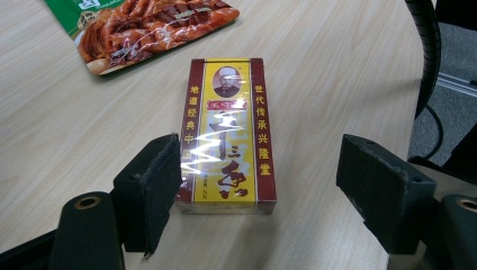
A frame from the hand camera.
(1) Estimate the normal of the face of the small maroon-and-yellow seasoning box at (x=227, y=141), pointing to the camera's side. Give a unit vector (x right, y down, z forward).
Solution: (0.01, -0.54, -0.84)
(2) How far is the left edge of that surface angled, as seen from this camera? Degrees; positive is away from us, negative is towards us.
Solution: 2
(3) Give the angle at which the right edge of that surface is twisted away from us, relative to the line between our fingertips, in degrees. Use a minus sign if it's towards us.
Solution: 0
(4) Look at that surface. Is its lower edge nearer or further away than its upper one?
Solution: Nearer.
